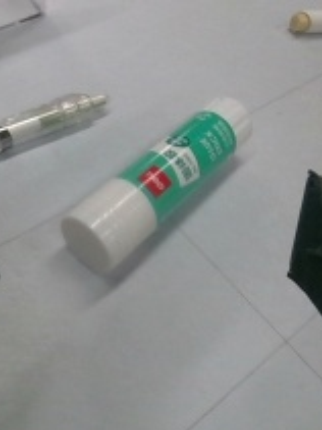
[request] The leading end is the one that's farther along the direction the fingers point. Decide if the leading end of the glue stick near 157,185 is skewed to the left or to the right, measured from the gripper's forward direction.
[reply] Right.
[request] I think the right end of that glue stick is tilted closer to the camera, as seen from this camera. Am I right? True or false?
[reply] False.
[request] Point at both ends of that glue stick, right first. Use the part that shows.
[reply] 244,107 and 76,257
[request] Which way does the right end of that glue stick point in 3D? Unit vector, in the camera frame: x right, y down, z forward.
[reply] (0.61, -0.58, 0.55)
